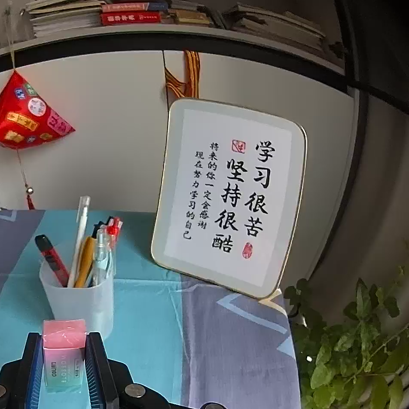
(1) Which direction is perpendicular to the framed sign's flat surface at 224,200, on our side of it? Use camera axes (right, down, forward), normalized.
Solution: x=-0.11, y=0.03, z=-0.99
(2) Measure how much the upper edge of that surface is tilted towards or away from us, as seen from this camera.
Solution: 1° towards
